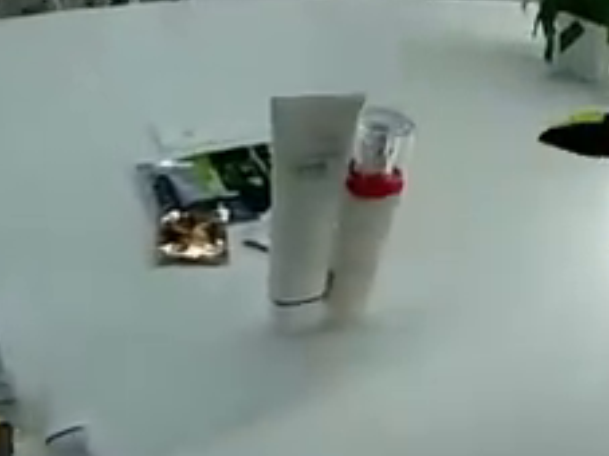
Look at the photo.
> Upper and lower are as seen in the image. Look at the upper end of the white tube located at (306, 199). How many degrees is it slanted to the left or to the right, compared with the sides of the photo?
6° right
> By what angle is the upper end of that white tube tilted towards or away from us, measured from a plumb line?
2° away
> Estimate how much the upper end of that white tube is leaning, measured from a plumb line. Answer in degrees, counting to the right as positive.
-1
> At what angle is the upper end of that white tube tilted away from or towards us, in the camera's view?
33° towards
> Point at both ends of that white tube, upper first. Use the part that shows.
(318, 88) and (295, 309)
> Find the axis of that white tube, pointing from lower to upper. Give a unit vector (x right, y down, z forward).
[0.09, -0.82, -0.56]
